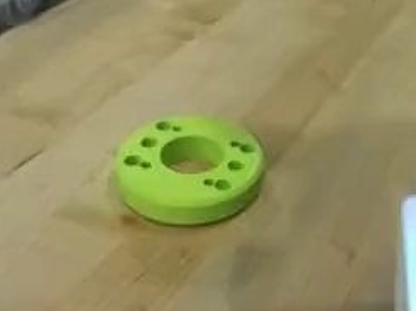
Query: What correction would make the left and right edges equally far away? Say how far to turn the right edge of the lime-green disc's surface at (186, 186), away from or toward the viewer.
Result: Turn it 2° away from the viewer
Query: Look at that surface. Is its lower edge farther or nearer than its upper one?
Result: Nearer
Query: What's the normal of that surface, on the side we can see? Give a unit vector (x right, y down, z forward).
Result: x=0.00, y=-0.76, z=-0.65
